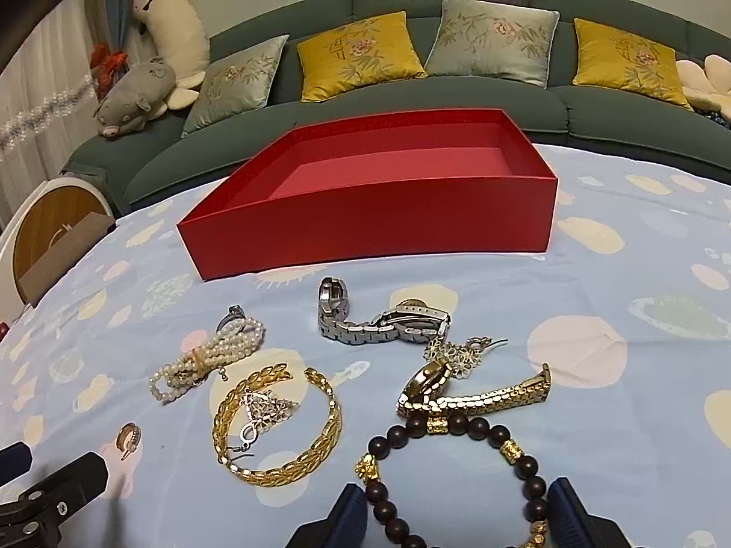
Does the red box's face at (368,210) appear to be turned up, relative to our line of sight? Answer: No.
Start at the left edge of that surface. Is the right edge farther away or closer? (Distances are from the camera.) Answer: Closer.
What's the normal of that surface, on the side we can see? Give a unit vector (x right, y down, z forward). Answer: x=-0.15, y=0.59, z=-0.79
